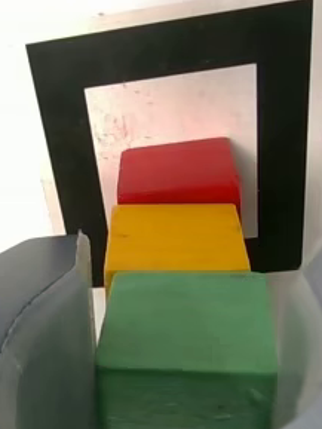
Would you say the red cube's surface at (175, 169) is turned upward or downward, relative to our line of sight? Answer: Up.
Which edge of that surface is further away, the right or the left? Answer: Left.
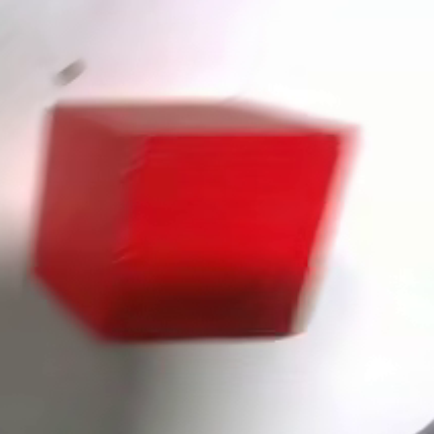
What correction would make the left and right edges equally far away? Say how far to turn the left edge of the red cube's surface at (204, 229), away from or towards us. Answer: Turn it 30 degrees away from us.
